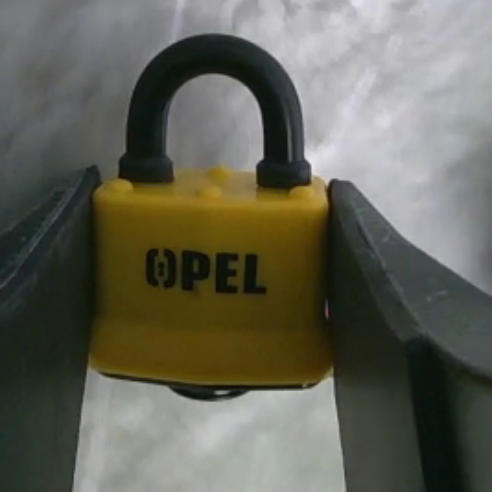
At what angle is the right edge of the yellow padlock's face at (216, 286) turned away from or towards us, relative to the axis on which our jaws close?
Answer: 2° away.
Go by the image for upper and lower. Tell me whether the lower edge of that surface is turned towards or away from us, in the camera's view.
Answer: Away.
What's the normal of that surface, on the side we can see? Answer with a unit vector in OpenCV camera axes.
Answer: (0.03, 0.20, -0.98)
